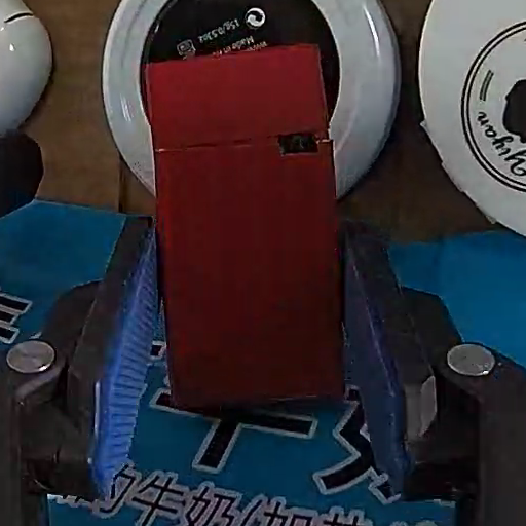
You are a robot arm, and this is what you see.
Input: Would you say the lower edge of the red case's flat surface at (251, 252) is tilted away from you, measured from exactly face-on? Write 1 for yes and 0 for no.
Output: 1
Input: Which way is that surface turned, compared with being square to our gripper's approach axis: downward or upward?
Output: upward
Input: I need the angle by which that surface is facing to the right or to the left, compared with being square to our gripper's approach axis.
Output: 0°
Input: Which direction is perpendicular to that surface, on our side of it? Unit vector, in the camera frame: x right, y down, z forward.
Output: x=0.03, y=0.27, z=-0.96
